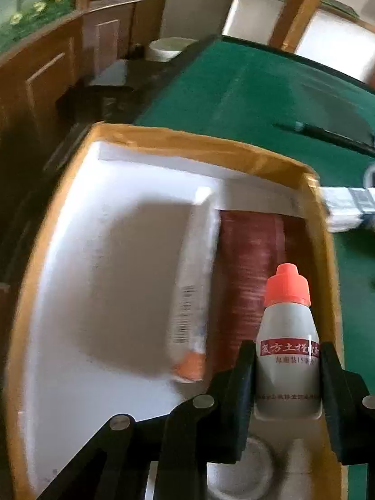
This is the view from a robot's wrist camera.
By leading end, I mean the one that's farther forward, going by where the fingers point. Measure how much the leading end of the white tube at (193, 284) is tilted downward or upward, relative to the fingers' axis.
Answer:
up by 48°
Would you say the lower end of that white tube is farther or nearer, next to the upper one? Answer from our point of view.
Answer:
nearer
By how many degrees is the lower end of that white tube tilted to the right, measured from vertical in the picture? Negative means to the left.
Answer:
-8
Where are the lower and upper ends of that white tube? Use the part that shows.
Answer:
(183, 382) and (210, 187)
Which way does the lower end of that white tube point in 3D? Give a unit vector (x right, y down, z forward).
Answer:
[-0.15, 0.83, -0.53]
